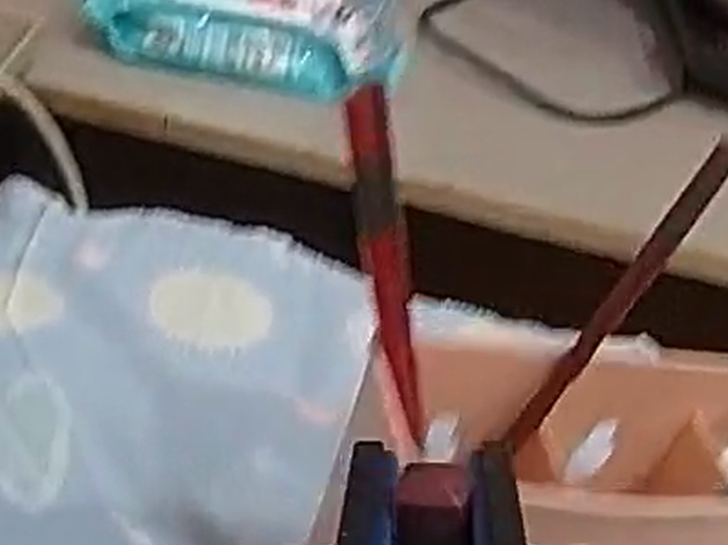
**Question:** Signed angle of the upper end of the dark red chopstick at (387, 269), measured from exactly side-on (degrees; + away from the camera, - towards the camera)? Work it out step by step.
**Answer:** Ends: upper (359, 86); lower (415, 451)
Axis, lower to upper (right, down, forward): (-0.15, -0.91, -0.39)
Result: -24

